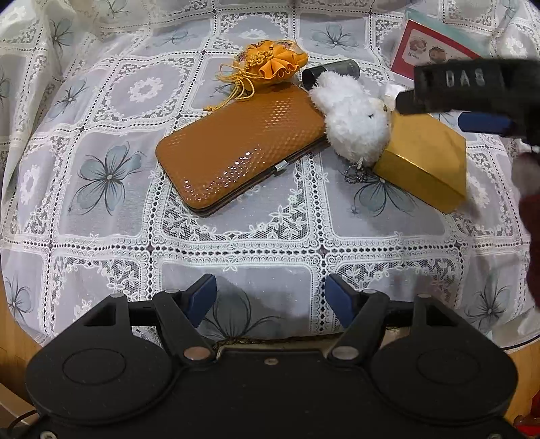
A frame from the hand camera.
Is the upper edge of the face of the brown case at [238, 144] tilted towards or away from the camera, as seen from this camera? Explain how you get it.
Normal (right, down, forward): x=0.03, y=-0.37, z=-0.93
Result: away
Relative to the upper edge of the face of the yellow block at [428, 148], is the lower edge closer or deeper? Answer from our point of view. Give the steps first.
Normal (right, down, forward): x=0.02, y=-0.39, z=-0.92
Result: closer
